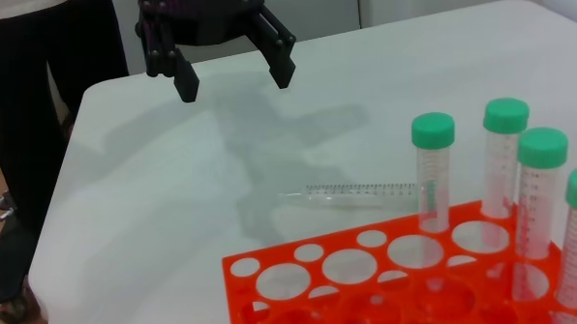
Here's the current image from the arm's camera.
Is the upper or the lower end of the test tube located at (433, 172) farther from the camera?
Lower.
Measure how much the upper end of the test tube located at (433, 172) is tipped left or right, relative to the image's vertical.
0 deg.
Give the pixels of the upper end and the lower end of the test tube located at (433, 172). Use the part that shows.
(433, 112) and (433, 232)
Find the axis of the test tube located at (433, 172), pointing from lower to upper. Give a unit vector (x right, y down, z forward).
[-0.14, -0.80, -0.58]
